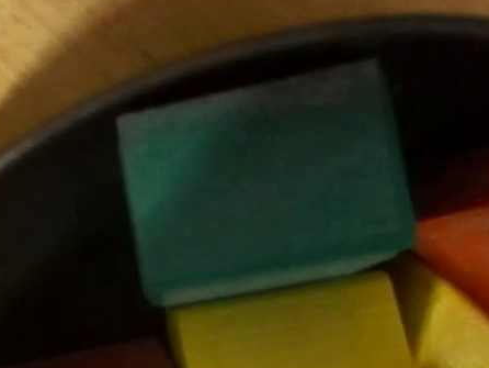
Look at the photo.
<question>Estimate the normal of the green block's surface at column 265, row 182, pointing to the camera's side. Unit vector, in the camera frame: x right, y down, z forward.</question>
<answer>(0.13, -0.03, -0.99)</answer>
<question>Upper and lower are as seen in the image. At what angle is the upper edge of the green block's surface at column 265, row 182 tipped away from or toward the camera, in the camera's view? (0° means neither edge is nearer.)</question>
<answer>2 degrees away</answer>
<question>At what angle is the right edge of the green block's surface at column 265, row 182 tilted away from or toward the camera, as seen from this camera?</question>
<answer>9 degrees away</answer>
